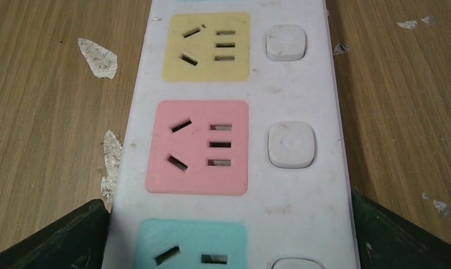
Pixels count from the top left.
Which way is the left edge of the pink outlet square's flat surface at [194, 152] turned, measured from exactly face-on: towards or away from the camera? Away
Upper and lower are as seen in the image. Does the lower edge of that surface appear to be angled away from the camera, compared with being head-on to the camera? No
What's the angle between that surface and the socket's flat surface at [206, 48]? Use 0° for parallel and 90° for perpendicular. 0 degrees
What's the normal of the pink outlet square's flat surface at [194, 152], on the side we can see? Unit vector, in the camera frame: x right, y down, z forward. [-0.09, -0.35, -0.93]
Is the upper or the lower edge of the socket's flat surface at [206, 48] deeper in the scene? Upper
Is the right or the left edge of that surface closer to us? Right
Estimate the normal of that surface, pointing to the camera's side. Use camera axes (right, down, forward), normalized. [-0.09, -0.34, -0.94]
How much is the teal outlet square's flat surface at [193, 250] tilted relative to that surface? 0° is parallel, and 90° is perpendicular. 0 degrees
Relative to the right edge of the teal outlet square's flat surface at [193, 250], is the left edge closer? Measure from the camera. No
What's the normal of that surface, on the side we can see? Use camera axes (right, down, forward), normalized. [-0.09, -0.35, -0.93]
